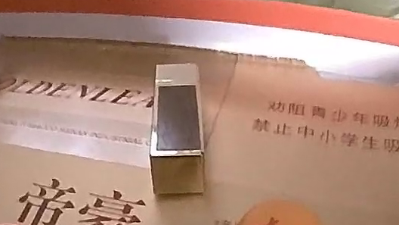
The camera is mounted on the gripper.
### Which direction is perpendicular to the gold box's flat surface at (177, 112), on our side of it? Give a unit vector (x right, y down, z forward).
x=-0.02, y=-0.80, z=-0.60

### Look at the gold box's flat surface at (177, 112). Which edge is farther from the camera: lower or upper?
upper

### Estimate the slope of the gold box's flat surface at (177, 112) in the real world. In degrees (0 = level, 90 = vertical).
4°

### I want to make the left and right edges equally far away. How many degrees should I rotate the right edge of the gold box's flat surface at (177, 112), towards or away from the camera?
turn it 5° away from the camera

